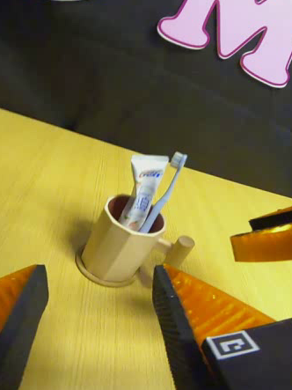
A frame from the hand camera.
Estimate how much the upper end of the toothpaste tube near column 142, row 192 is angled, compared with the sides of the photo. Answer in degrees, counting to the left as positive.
-14
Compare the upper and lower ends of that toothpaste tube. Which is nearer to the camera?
upper
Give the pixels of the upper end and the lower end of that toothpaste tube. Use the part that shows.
column 152, row 153 and column 132, row 230
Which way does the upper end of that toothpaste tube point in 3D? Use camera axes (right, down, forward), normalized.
x=0.20, y=-0.89, z=-0.41
